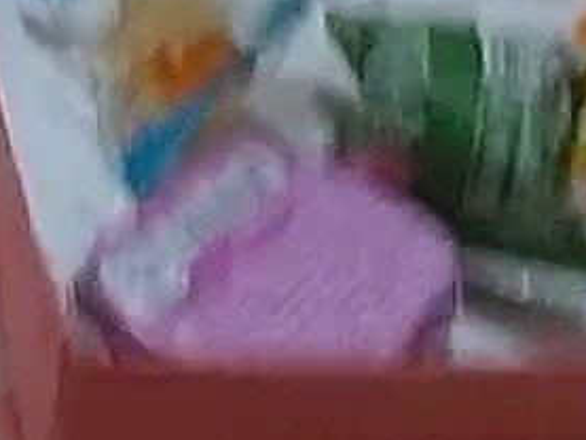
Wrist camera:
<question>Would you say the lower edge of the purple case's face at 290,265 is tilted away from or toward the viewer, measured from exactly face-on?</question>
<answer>Toward.</answer>
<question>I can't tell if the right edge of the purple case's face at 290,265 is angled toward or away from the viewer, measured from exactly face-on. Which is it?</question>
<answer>Away.</answer>
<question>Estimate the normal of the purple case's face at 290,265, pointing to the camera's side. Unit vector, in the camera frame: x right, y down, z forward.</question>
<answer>(0.27, -0.76, -0.59)</answer>
